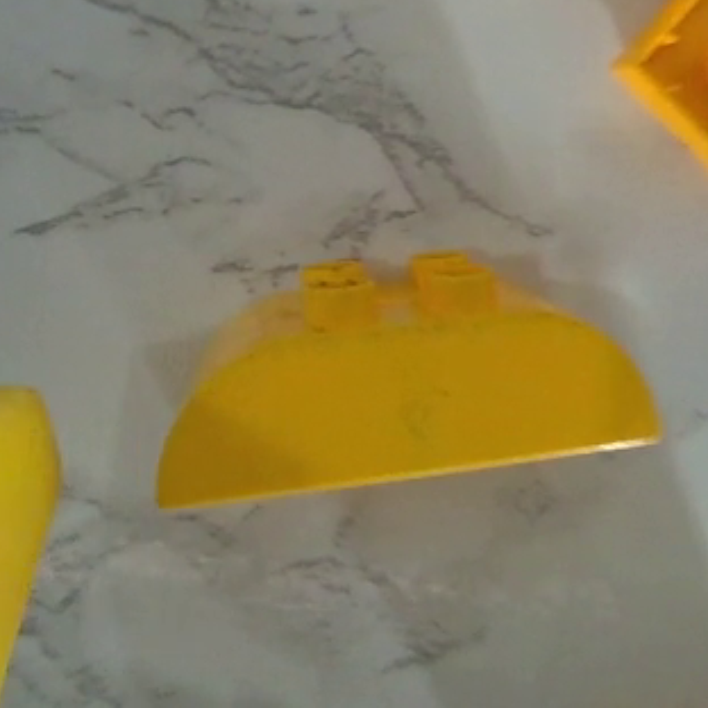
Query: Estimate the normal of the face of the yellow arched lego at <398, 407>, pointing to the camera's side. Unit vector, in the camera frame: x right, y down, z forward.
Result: x=0.10, y=0.22, z=-0.97
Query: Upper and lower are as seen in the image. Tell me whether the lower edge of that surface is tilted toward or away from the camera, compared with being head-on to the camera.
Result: away
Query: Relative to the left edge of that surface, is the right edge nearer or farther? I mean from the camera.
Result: farther
